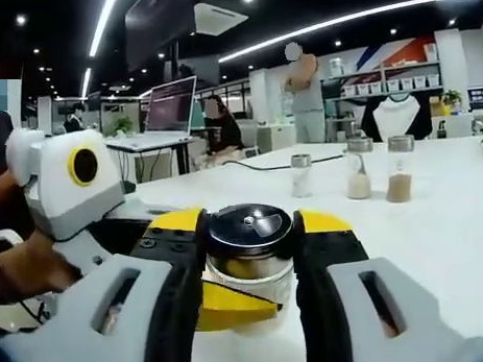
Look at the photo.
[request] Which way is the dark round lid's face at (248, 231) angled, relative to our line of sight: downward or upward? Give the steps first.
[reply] Normal (right, down, forward): [-0.04, -0.87, -0.49]
Result: Upward.
